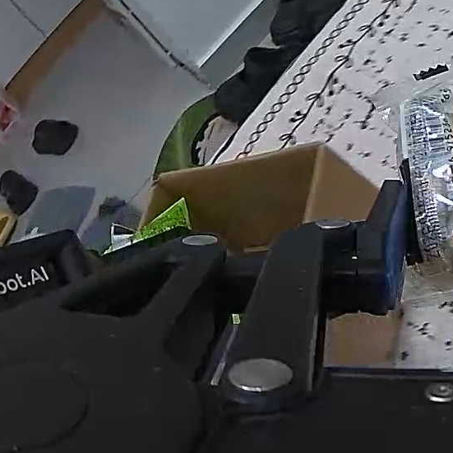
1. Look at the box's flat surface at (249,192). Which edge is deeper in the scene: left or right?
the left edge
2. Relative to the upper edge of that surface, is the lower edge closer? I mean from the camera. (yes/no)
no
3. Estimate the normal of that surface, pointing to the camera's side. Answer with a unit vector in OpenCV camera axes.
[-0.32, 0.86, -0.41]
